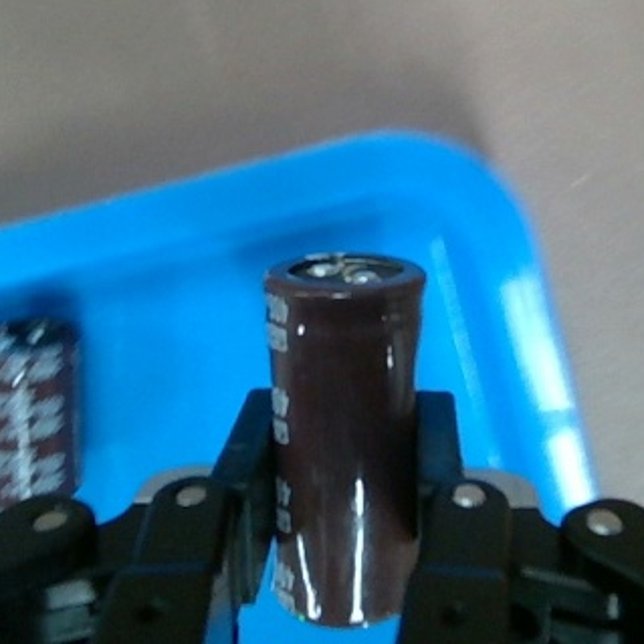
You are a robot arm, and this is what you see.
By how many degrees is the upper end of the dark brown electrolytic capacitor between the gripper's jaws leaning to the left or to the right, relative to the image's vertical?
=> 0°.
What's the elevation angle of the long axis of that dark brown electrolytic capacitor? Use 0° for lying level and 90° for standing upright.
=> 6°.
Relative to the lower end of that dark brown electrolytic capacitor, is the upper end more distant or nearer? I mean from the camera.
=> Nearer.
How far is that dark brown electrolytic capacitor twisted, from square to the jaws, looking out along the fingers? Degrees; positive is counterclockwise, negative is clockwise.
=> -1
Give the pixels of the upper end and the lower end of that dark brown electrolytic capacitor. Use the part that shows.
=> (343,255) and (345,625)
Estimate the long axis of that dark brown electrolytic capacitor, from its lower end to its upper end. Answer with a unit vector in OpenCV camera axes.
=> (-0.01, -0.97, -0.24)
